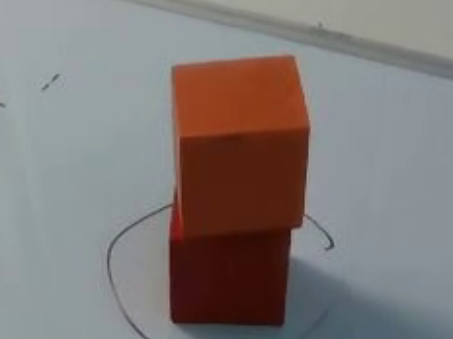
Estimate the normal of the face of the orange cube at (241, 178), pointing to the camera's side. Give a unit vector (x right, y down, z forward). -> x=0.04, y=0.55, z=-0.84
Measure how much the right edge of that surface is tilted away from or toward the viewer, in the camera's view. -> 4° away
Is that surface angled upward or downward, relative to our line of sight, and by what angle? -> 34° down
